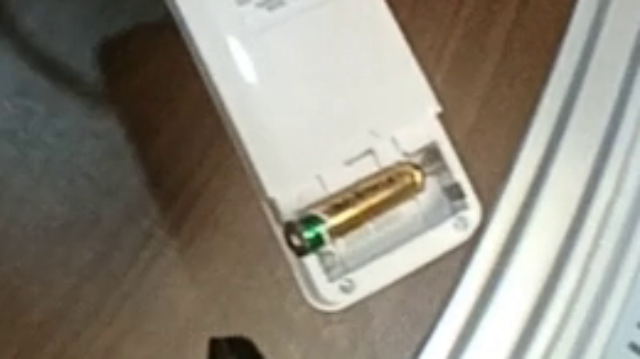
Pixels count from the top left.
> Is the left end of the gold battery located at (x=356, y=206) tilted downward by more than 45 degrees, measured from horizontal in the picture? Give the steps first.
Ends: left (x=288, y=240); right (x=423, y=171)
Result: no
